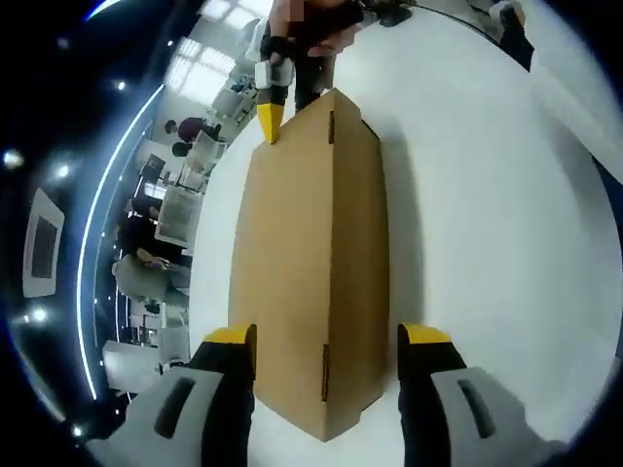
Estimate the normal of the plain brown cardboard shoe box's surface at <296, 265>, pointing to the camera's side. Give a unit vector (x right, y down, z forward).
[-0.71, -0.23, -0.66]
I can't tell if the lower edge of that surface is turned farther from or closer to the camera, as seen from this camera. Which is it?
closer
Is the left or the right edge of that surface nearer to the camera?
right
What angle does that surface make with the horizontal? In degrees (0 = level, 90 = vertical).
0 deg
